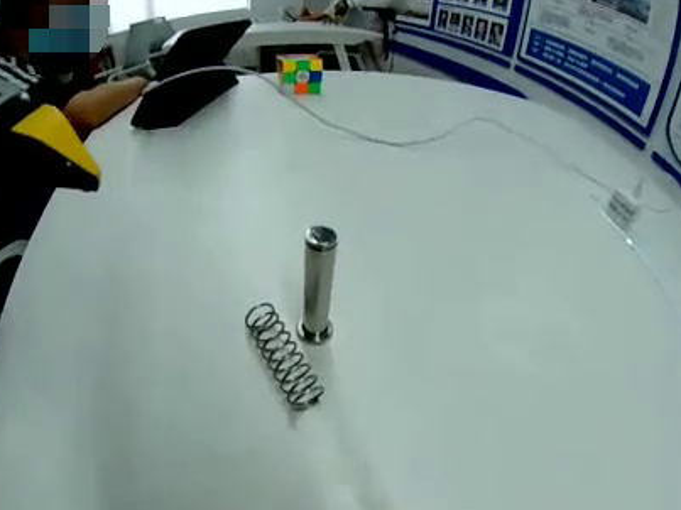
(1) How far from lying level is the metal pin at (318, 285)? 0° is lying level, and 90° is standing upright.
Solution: 88°
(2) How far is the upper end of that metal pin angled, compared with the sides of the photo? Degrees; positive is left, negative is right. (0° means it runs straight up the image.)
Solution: -4
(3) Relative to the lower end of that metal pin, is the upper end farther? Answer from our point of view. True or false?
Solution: False
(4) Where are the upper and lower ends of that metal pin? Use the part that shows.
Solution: (321, 226) and (314, 343)
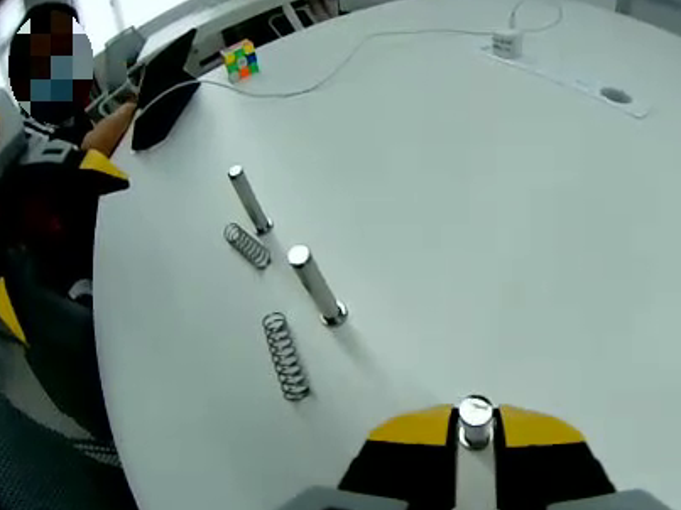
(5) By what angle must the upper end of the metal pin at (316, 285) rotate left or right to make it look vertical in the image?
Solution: Turn it right by 31°
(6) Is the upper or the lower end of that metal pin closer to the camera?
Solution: Upper
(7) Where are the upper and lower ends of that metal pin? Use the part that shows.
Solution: (293, 246) and (340, 324)
